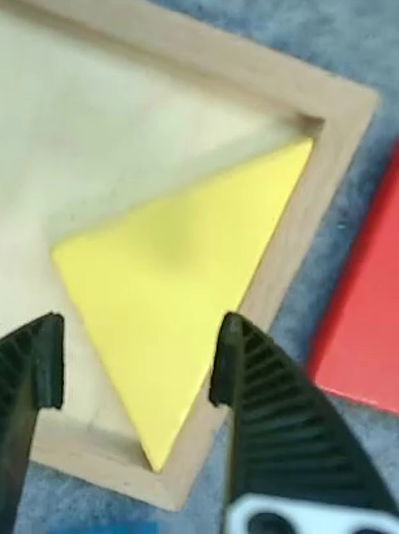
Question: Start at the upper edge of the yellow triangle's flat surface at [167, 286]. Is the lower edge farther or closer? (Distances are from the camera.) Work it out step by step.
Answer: Normal (right, down, forward): (0.13, 0.29, -0.95)
Result: farther

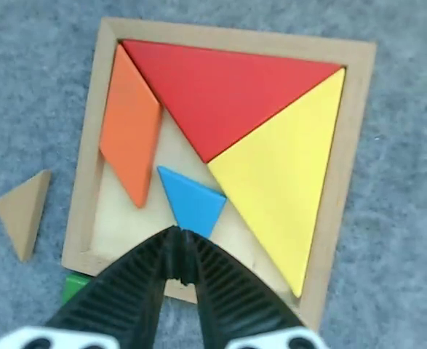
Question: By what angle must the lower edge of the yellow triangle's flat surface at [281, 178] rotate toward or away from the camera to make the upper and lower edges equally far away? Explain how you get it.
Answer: Normal (right, down, forward): (-0.15, 0.01, -0.99)
Result: turn it toward the camera by 2 degrees

